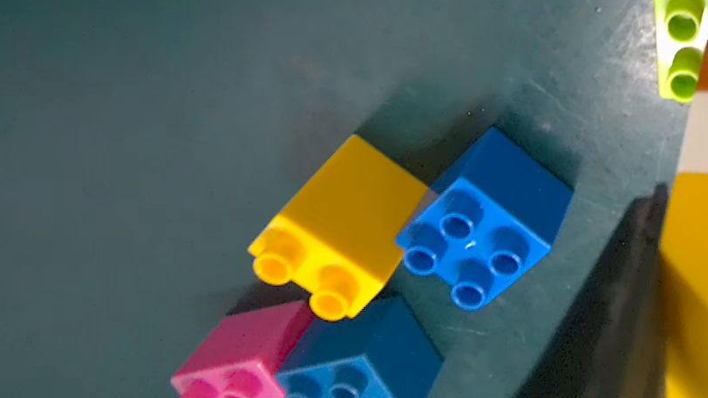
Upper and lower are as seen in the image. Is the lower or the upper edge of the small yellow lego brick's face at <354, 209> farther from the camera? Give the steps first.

Normal (right, down, forward): (0.31, -0.34, -0.89)
Result: Upper.

